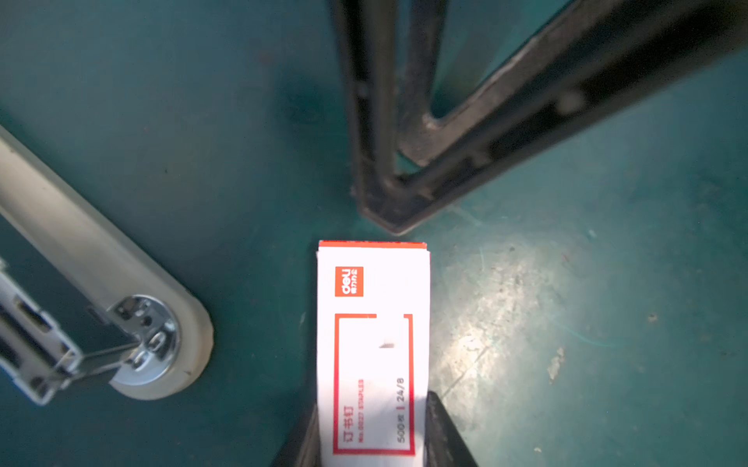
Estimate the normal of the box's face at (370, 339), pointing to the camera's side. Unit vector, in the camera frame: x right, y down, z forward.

x=0.02, y=-0.11, z=-0.99

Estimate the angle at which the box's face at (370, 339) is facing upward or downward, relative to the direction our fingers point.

30 degrees upward.

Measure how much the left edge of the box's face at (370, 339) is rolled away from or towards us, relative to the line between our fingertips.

0 degrees.

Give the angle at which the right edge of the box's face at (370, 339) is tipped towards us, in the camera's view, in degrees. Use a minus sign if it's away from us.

0

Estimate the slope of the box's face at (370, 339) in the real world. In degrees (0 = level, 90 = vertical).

2 degrees.

